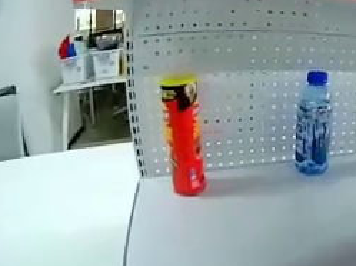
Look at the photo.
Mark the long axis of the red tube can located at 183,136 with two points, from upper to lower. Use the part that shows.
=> 178,76 and 192,195
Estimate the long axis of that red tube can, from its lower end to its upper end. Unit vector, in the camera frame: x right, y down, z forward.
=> x=-0.13, y=-0.93, z=-0.35
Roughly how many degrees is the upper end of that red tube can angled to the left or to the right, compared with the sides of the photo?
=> left by 7°
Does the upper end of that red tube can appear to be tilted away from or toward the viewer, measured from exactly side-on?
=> toward
